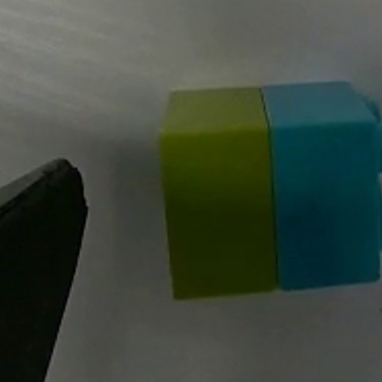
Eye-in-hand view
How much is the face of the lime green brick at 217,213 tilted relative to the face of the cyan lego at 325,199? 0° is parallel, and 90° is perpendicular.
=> 4°
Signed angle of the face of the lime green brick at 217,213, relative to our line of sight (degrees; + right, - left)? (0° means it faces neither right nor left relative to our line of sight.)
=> 0
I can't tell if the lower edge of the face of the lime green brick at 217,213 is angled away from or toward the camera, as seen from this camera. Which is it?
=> away
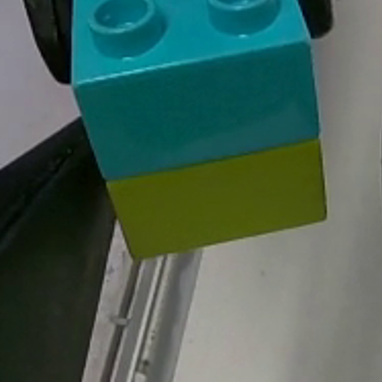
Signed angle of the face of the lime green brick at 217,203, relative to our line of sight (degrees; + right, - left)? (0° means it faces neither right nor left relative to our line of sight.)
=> 6
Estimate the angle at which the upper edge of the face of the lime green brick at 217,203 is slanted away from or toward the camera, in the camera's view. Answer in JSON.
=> {"direction": "toward", "degrees": 50}
